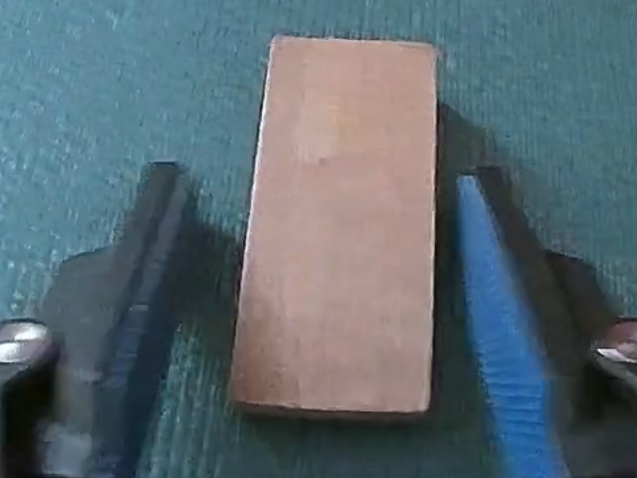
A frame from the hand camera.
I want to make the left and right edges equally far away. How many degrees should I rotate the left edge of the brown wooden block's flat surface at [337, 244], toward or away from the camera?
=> 0°
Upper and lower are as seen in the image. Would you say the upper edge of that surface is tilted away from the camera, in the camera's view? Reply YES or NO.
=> YES
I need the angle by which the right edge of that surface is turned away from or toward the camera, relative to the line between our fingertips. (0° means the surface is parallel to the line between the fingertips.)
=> 1° toward
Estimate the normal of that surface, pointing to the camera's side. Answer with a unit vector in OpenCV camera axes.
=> x=-0.02, y=-0.34, z=-0.94
